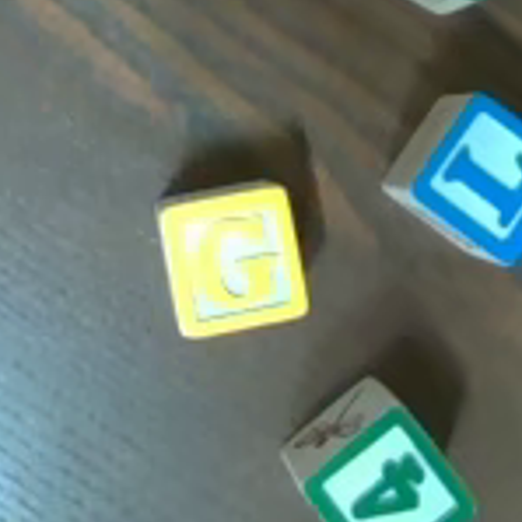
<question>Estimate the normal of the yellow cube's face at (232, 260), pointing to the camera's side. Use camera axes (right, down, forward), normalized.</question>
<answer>[0.09, 0.12, -0.99]</answer>
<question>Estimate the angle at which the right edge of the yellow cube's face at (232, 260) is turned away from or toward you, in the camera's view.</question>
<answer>4° away from me</answer>
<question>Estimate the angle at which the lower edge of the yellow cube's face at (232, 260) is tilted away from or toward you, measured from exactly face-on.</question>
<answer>7° away from me</answer>
